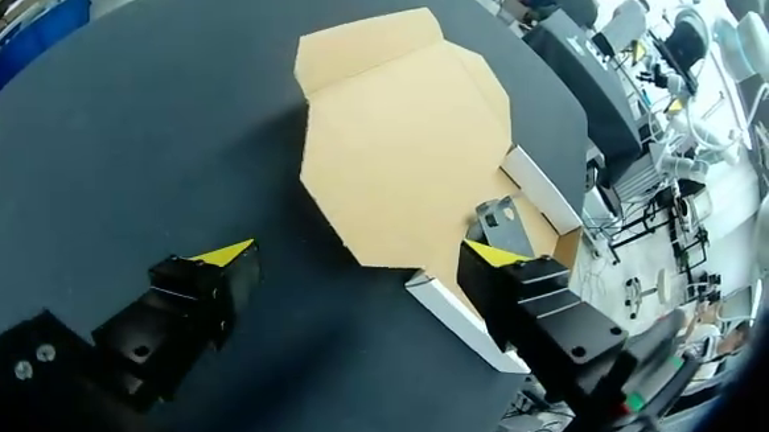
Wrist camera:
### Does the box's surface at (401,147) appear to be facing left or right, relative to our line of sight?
right

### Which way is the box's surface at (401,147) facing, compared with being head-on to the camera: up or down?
up

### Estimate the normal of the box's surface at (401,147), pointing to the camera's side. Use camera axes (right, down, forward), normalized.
x=0.53, y=-0.10, z=-0.84

